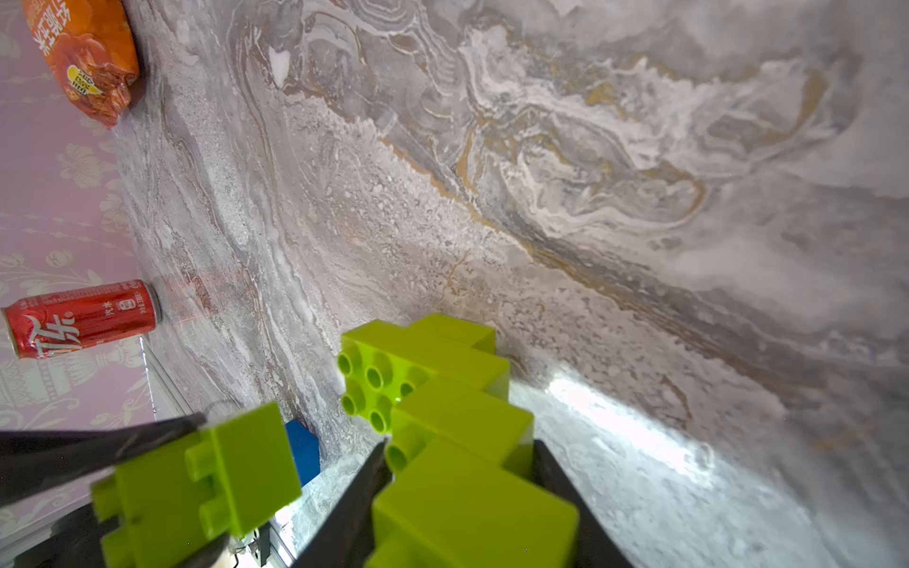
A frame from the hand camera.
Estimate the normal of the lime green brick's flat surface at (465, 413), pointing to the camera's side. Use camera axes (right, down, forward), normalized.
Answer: x=0.00, y=-0.94, z=-0.33
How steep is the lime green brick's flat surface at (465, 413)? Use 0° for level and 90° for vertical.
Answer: 87 degrees
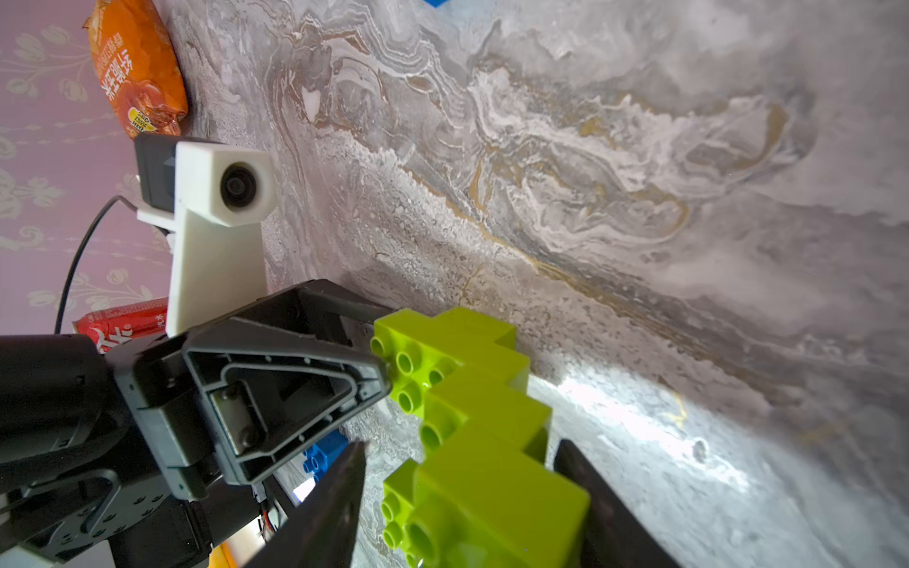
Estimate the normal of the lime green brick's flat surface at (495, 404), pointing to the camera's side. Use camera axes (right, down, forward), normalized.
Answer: x=-0.01, y=-0.89, z=-0.45
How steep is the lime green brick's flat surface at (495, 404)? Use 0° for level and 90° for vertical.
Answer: 81 degrees
